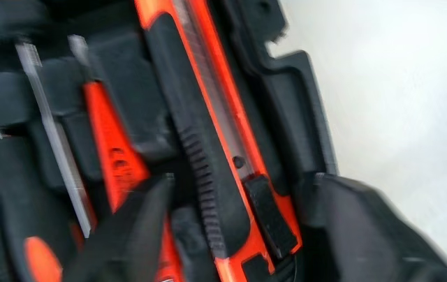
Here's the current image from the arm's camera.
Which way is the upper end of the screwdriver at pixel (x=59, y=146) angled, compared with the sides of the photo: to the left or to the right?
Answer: Left.
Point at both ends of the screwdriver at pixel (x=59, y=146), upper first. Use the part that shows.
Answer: (x=20, y=41) and (x=93, y=235)
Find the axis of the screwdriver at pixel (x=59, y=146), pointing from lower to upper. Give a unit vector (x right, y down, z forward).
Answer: (-0.31, -0.95, 0.01)
